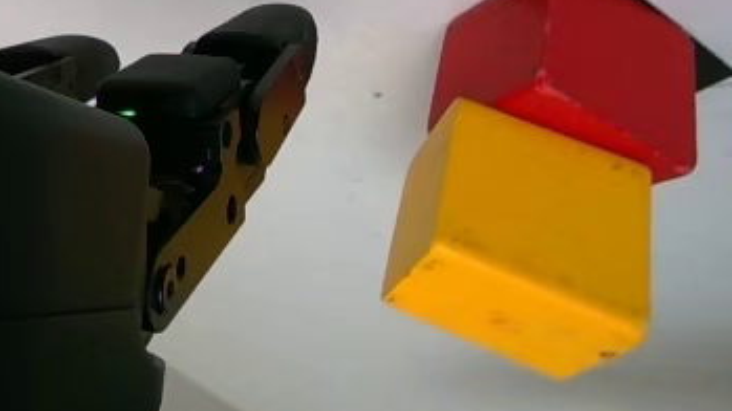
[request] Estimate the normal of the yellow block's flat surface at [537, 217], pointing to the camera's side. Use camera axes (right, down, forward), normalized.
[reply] [0.28, -0.39, -0.88]
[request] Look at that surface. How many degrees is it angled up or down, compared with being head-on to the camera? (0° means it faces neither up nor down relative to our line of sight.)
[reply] up by 26°
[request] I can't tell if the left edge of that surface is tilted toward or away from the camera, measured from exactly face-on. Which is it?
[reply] toward the camera
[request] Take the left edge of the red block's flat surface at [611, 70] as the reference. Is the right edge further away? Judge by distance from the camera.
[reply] yes
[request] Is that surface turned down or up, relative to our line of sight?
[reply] up
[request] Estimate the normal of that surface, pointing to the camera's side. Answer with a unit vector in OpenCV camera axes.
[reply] [0.54, -0.28, -0.80]
